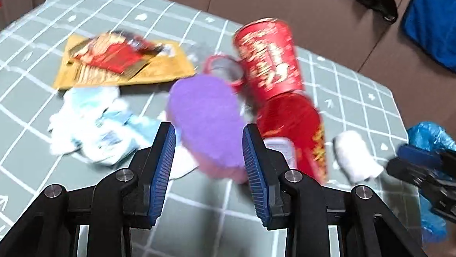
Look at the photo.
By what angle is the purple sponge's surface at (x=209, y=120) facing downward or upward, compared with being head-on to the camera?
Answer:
up by 36 degrees
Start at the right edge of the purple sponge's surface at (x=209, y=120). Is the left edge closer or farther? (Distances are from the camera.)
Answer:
closer
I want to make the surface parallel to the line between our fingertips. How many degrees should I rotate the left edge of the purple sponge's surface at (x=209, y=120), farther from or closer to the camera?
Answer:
turn it farther from the camera by 13 degrees
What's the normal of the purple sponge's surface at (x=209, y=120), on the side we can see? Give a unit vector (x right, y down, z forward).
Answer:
[0.29, -0.55, -0.78]
